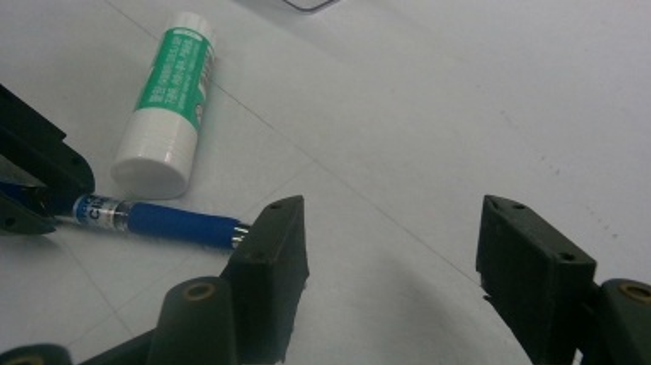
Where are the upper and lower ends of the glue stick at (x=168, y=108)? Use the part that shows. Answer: (x=196, y=15) and (x=142, y=197)
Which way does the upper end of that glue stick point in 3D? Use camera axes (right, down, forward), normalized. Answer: x=-0.01, y=-0.82, z=0.58
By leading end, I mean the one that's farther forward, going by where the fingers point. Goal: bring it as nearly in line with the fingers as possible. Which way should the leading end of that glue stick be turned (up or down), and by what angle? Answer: Turn it down by 40°.
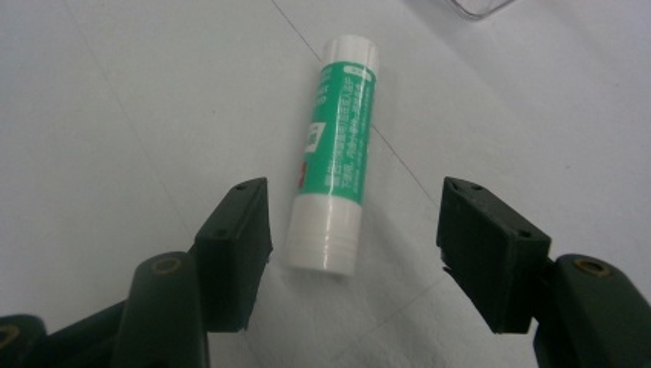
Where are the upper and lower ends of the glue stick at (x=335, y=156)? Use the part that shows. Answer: (x=352, y=35) and (x=318, y=270)
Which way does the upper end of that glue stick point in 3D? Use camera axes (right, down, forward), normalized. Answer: x=0.14, y=-0.94, z=0.30
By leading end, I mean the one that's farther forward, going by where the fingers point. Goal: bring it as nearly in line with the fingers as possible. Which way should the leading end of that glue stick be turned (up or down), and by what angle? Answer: Turn it down by 54°.
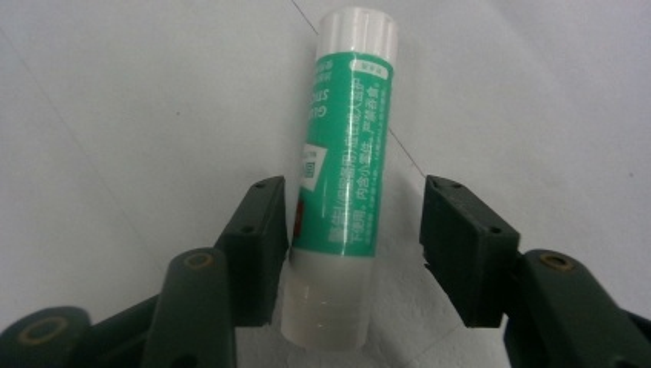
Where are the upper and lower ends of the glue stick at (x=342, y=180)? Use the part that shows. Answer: (x=362, y=8) and (x=322, y=350)
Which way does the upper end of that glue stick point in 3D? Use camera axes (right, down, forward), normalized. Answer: x=0.12, y=-0.99, z=0.07
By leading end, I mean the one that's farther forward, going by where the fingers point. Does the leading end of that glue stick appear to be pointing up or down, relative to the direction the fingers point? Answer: Up.
